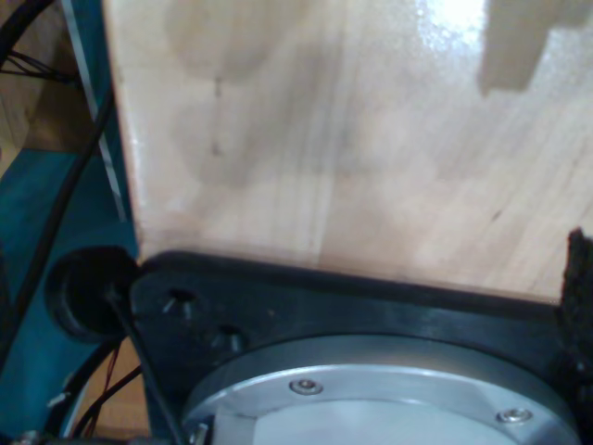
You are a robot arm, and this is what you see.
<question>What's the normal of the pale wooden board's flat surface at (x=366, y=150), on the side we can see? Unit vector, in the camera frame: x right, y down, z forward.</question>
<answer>x=-0.09, y=0.68, z=-0.73</answer>
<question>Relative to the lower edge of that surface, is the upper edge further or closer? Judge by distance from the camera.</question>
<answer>Closer.</answer>
